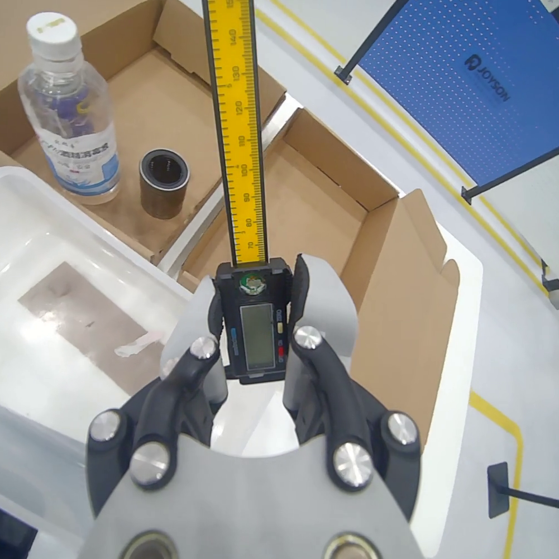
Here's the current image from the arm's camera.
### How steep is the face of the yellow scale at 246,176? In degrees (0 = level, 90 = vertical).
41 degrees

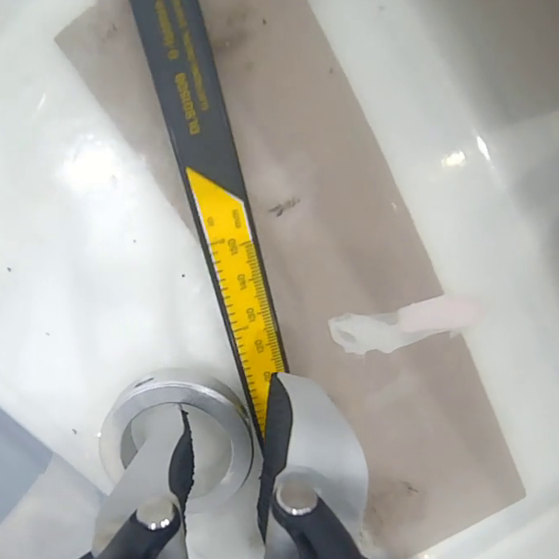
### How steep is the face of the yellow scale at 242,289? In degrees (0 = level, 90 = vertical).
7 degrees

